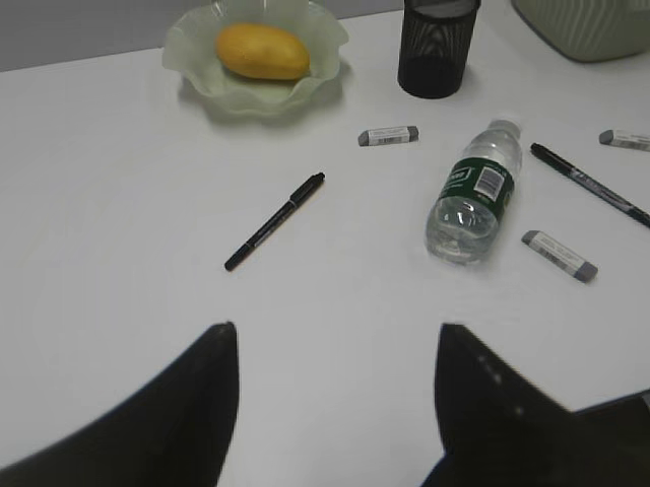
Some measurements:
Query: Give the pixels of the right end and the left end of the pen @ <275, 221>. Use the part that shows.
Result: <323, 173> and <226, 269>
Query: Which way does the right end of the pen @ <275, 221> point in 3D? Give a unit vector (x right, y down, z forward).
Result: [0.60, -0.67, 0.44]
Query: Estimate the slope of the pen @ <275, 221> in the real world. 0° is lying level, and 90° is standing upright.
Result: 1°
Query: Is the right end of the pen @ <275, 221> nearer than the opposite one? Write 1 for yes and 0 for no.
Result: 0
